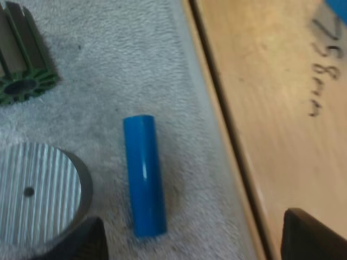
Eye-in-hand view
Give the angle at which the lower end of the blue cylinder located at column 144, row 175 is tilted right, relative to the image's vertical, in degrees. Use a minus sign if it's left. 8
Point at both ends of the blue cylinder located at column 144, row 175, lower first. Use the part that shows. column 153, row 236 and column 135, row 115
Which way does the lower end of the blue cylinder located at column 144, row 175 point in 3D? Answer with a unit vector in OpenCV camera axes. [0.16, 0.97, -0.19]
